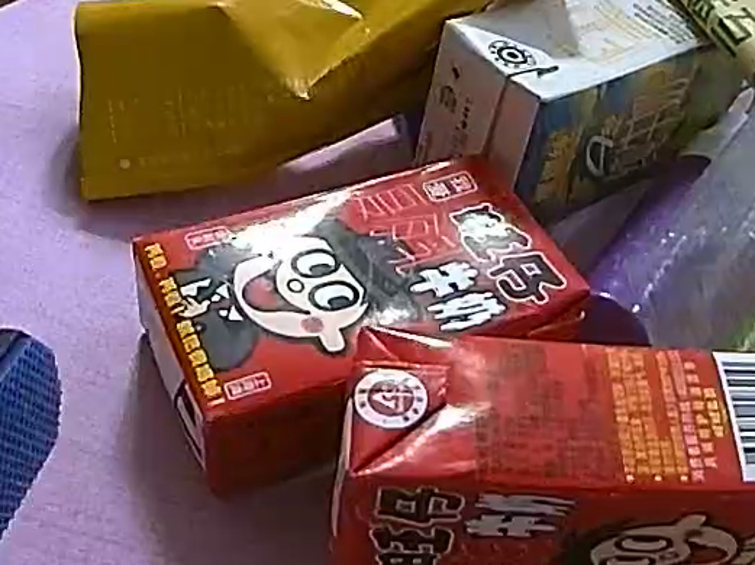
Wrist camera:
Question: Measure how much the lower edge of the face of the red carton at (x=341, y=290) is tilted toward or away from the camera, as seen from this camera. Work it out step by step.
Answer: Normal (right, down, forward): x=0.09, y=-0.64, z=-0.76
Result: Toward by 40 deg.

